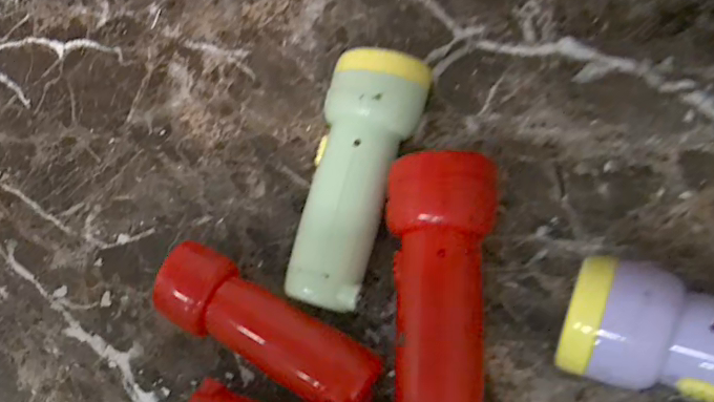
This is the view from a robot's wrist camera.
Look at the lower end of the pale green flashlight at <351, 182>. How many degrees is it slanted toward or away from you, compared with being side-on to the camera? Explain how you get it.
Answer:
Ends: lower <312, 305>; upper <392, 50>
Axis, upper to lower (right, down, forward): x=-0.29, y=0.95, z=-0.10
Result: 7 deg toward me
